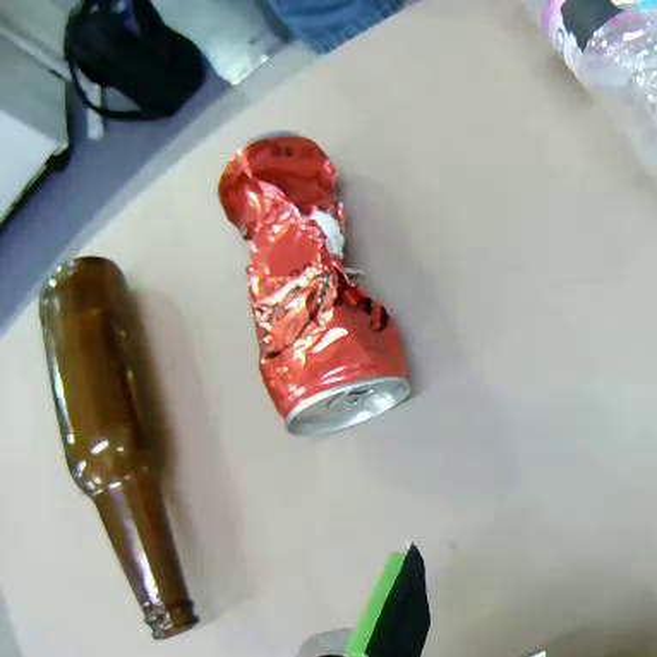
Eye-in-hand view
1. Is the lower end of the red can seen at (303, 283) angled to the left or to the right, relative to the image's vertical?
Right.
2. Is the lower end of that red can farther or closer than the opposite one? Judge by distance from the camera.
Closer.
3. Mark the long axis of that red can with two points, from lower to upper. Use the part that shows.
(349, 426) and (264, 137)
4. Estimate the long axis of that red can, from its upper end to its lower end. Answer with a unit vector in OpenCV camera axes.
(0.29, 0.87, -0.41)
